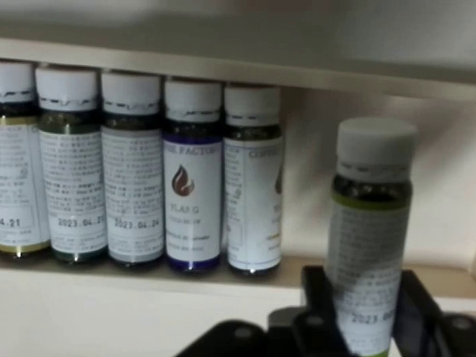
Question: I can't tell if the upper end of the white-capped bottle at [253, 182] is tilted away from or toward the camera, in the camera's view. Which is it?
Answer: toward

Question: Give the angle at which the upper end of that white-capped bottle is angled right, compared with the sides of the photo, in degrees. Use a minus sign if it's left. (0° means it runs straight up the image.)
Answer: -1

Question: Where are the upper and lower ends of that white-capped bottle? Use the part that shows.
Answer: [250, 84] and [255, 275]

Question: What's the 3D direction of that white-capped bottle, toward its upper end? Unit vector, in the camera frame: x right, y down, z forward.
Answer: [-0.03, -0.96, -0.27]

